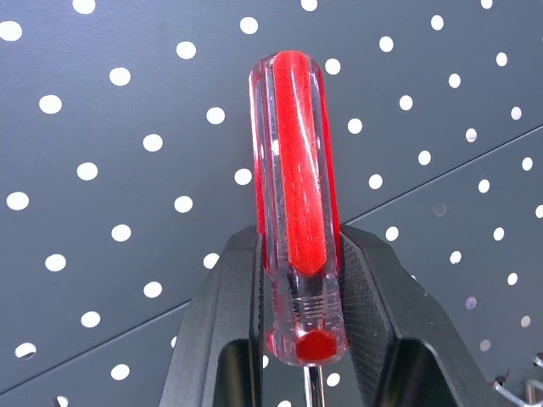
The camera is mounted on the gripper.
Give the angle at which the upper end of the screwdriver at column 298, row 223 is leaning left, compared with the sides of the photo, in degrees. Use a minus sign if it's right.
6
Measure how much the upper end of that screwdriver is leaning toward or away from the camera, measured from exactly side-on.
3° away from the camera
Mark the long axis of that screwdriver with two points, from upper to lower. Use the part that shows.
column 278, row 51 and column 318, row 406
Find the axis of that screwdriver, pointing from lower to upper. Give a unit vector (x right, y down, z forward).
x=-0.10, y=-0.99, z=0.10
